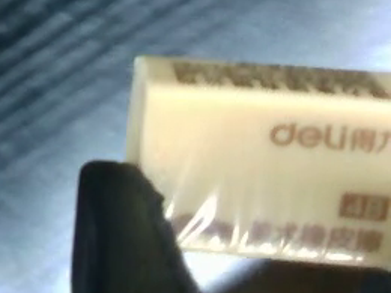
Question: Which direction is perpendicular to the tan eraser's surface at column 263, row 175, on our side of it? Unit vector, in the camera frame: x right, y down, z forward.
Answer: x=0.21, y=0.36, z=-0.91

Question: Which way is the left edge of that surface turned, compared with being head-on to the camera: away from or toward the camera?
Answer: toward

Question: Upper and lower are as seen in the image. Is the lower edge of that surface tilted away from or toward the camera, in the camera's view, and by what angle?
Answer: away by 23 degrees

